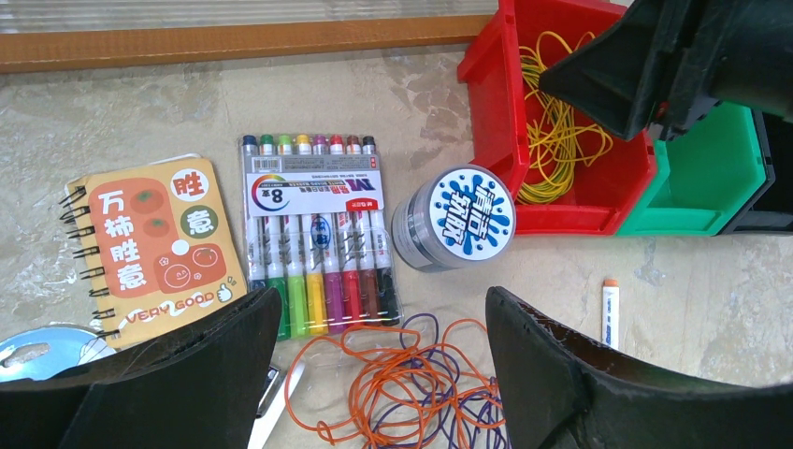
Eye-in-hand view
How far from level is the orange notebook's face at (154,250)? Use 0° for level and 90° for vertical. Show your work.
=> Normal (right, down, forward): [0.32, -0.20, -0.92]
Up: [0.30, -0.19, -0.94]
Result: 2°.
